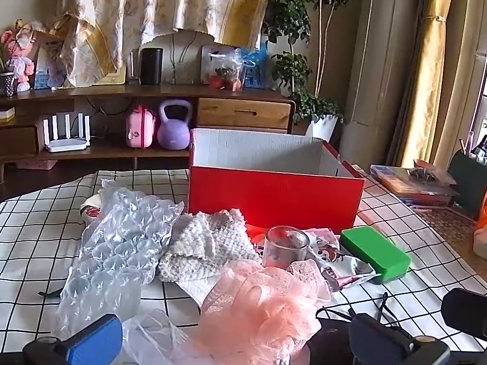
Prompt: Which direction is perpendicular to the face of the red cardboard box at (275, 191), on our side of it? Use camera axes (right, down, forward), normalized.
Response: [0.11, 0.46, -0.88]

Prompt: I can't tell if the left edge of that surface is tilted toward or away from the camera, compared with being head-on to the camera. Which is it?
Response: toward

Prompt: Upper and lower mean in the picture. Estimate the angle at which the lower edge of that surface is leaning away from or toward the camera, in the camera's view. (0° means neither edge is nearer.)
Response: 29 degrees away

